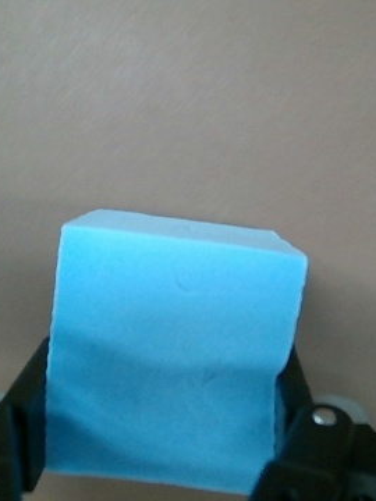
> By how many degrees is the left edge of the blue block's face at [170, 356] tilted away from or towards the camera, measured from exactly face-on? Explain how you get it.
Normal (right, down, forward): (-0.02, 0.16, -0.99)
Result: away by 3°
